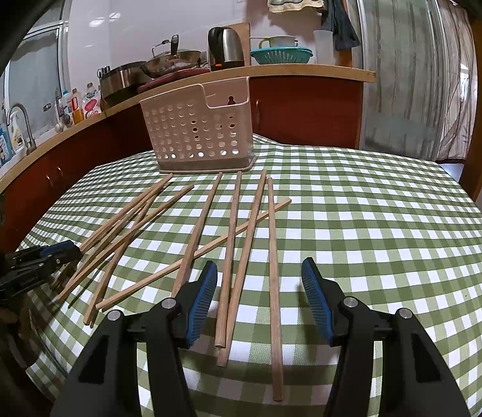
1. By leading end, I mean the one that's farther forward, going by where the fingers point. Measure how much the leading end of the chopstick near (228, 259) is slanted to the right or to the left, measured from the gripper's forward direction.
1° left
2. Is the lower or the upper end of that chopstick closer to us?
lower
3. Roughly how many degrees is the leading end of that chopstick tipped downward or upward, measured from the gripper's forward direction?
24° up
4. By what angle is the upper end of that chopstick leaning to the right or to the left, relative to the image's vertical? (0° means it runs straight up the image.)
6° right
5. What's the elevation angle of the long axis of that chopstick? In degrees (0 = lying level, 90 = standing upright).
1°
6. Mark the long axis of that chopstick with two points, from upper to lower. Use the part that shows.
(240, 171) and (220, 347)
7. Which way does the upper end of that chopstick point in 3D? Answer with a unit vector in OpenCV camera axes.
[0.06, -0.59, 0.80]
